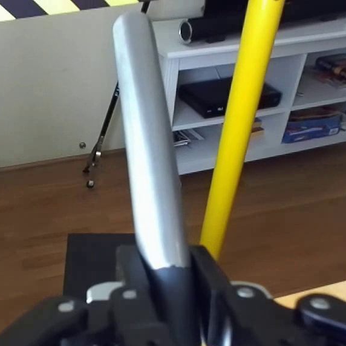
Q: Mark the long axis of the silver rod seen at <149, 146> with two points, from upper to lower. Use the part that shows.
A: <131, 12> and <166, 269>
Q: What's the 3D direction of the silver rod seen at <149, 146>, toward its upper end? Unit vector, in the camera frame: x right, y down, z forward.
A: (-0.15, -0.93, 0.33)
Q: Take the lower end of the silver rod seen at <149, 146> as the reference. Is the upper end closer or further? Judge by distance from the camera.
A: further
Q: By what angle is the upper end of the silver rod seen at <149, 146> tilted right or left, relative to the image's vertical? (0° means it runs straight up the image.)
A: 8 deg left
